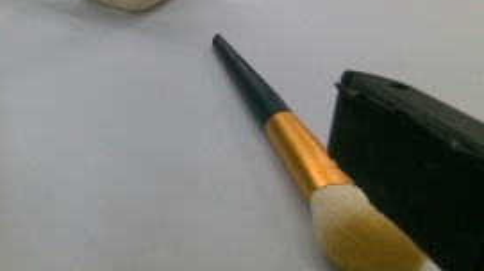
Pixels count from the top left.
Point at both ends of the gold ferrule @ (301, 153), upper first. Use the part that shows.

(273, 117) and (332, 193)

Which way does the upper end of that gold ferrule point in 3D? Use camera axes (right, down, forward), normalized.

x=-0.38, y=-0.65, z=0.66

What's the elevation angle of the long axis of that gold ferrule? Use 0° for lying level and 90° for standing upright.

3 deg

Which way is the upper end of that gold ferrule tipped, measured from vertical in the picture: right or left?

left

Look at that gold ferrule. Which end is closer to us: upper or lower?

the lower end

